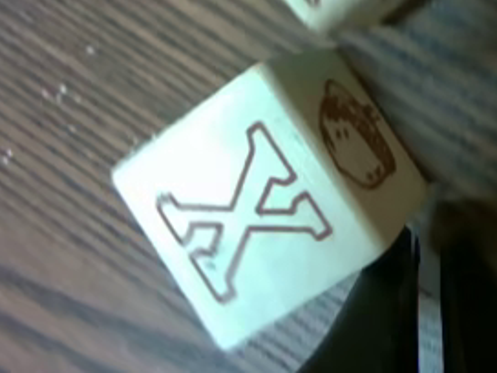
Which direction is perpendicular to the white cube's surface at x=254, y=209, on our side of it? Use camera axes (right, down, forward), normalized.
[-0.46, 0.25, -0.85]

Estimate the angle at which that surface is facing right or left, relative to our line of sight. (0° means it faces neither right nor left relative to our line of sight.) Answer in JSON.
{"direction": "left", "degrees": 28}

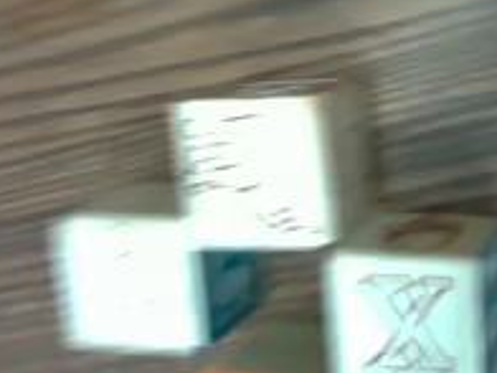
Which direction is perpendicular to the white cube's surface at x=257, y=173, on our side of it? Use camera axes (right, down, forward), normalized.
[-0.46, 0.23, -0.86]

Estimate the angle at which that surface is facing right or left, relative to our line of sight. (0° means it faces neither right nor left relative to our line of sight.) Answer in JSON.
{"direction": "left", "degrees": 27}

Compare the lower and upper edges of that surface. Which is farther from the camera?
the lower edge

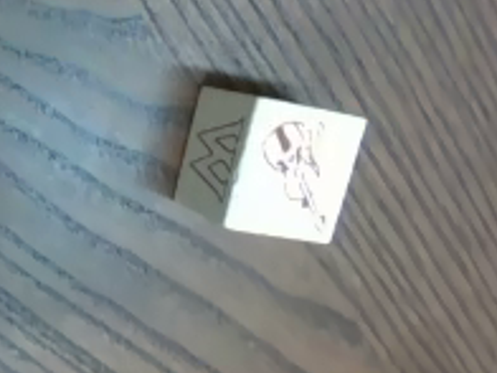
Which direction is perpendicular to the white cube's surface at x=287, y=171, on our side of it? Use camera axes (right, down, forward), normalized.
[0.48, 0.11, -0.87]

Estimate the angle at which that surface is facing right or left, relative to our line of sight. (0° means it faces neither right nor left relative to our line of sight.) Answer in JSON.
{"direction": "right", "degrees": 31}

